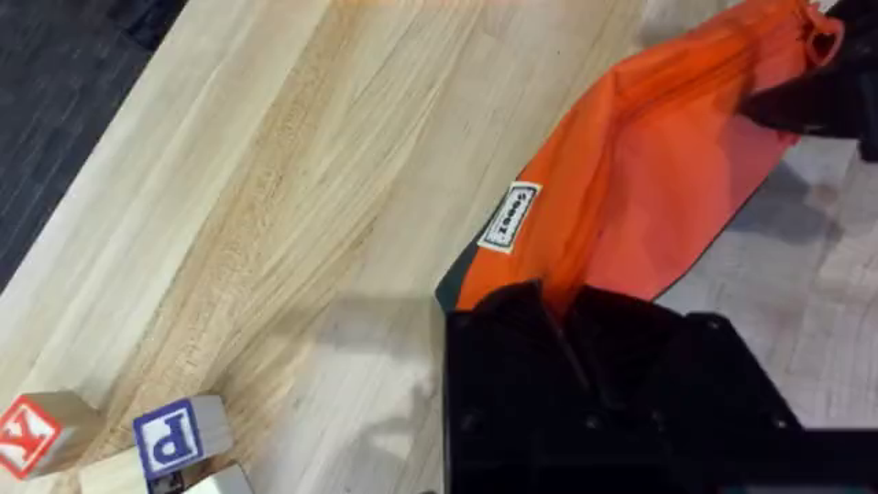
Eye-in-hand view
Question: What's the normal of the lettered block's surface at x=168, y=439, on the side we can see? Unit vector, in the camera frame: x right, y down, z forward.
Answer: (-0.04, -0.25, -0.97)

